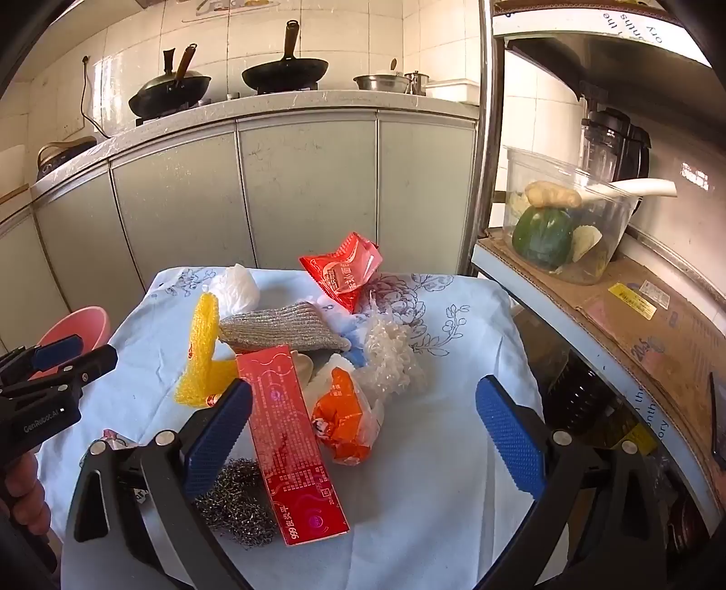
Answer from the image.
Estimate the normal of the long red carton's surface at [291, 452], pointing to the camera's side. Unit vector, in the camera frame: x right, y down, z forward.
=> x=0.10, y=-0.61, z=-0.79
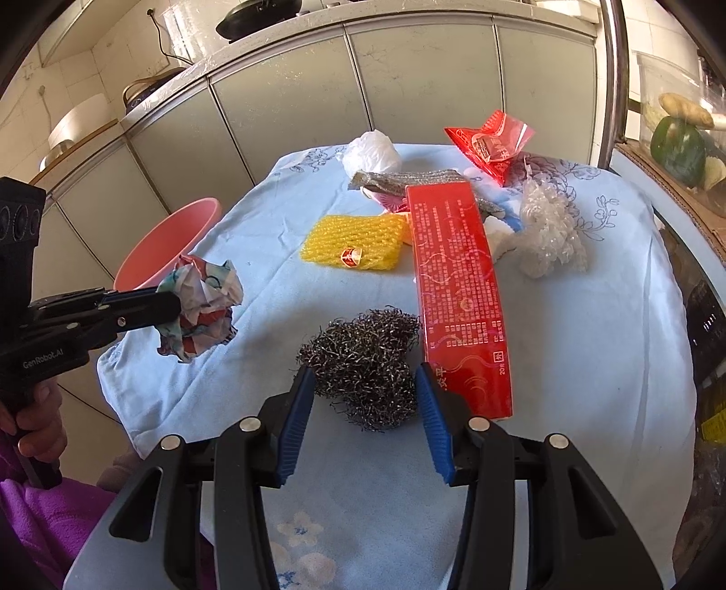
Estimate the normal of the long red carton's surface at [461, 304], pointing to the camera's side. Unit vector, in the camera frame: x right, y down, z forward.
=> x=-0.22, y=-0.36, z=-0.91
